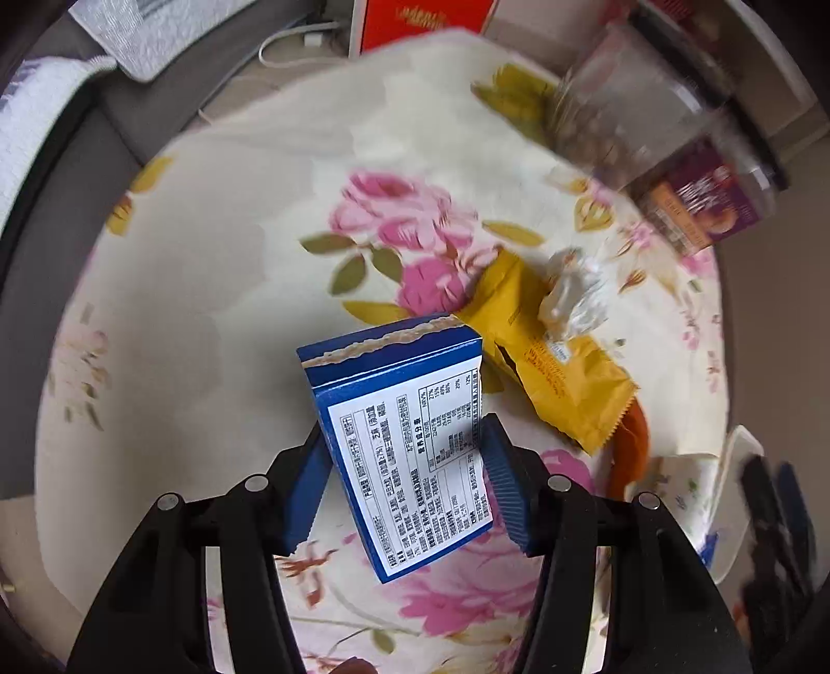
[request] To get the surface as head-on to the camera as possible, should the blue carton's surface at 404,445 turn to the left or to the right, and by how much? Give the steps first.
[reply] Normal (right, down, forward): x=0.46, y=0.11, z=-0.88
Result: Turn it left by 28°.
